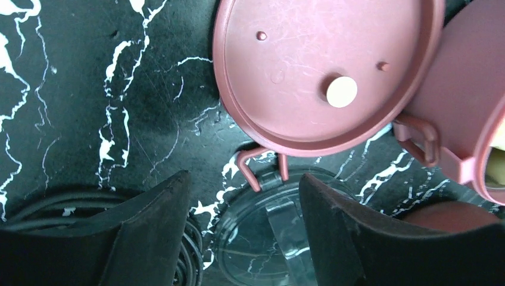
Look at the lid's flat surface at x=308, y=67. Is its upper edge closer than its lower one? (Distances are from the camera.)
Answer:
Yes.
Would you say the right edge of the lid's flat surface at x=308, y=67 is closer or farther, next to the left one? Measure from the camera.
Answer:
Farther.
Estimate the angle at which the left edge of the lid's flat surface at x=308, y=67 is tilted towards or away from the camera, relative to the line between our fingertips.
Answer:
Towards by 11°.
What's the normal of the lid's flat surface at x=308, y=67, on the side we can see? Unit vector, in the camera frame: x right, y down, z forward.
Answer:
[0.20, 0.48, -0.85]
